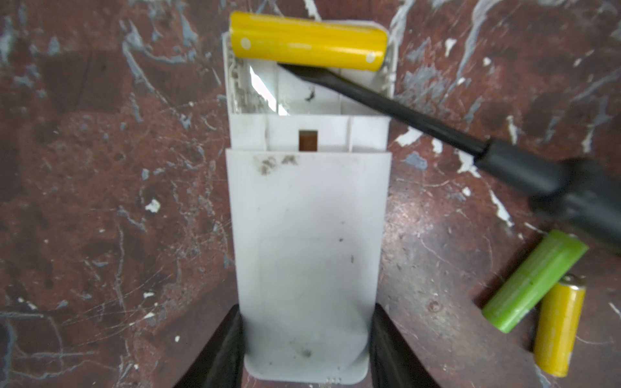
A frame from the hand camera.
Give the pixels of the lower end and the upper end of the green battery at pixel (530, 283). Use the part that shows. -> (494, 326) and (570, 235)
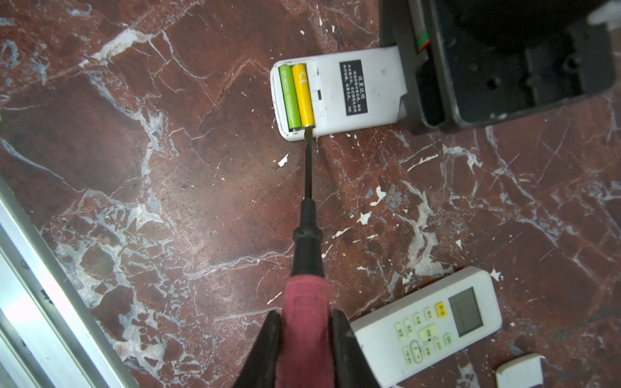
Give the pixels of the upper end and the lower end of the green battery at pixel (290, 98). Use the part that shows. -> (284, 65) and (295, 129)
